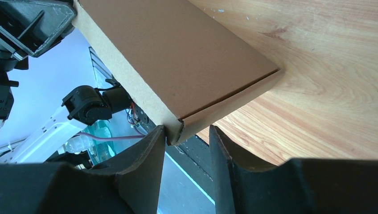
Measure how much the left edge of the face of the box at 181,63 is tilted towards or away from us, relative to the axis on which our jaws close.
12 deg towards
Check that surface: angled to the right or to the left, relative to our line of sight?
Right
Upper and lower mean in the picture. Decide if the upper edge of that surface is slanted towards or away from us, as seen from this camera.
Away
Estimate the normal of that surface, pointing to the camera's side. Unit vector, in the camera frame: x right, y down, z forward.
x=0.20, y=-0.60, z=-0.77
